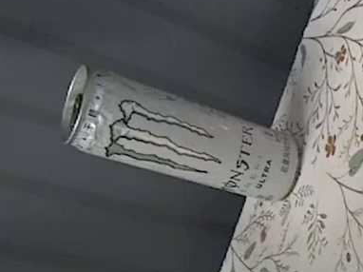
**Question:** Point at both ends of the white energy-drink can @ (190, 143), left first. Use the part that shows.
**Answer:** (64, 103) and (296, 177)

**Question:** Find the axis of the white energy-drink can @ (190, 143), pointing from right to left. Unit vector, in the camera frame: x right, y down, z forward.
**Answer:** x=-0.92, y=-0.28, z=-0.26

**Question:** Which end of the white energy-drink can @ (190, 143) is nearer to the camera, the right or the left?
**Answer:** left

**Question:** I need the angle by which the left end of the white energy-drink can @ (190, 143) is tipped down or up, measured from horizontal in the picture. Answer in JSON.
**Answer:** {"direction": "up", "degrees": 18}

